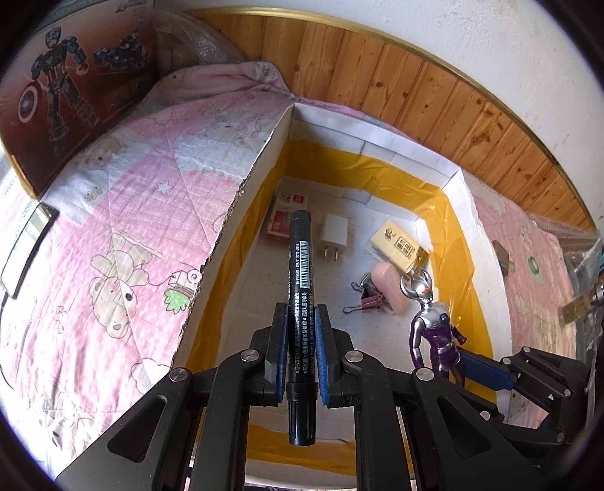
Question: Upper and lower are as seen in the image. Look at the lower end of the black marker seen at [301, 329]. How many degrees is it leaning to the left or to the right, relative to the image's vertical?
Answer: to the right by 1 degree

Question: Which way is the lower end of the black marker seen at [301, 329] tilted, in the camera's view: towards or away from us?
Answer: towards us

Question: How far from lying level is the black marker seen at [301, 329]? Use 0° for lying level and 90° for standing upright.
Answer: 1 degree

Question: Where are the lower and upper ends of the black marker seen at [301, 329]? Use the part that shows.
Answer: [302, 445] and [299, 210]

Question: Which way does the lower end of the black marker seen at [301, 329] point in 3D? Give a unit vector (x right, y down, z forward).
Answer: (0.02, 0.84, -0.54)

